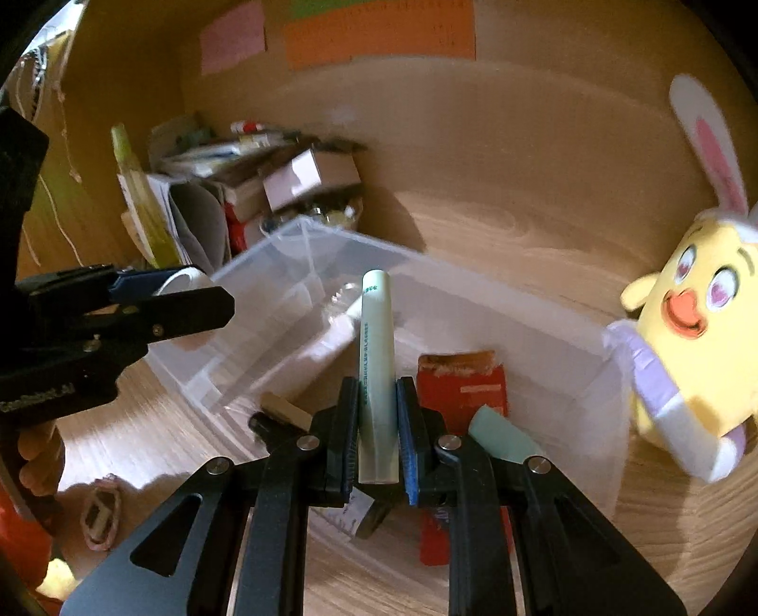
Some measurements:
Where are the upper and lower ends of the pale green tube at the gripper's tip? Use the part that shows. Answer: (376, 270) and (378, 483)
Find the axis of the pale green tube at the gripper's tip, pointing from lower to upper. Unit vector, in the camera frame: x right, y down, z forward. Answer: [-0.01, -0.75, 0.67]
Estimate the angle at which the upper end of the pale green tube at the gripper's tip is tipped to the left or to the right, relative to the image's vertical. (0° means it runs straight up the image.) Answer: Left by 1°
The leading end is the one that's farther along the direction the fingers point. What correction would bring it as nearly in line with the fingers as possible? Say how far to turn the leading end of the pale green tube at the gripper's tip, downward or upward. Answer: Turn it down by 35°
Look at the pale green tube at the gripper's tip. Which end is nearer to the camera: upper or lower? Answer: Lower
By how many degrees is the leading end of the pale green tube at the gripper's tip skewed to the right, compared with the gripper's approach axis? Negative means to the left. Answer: 0
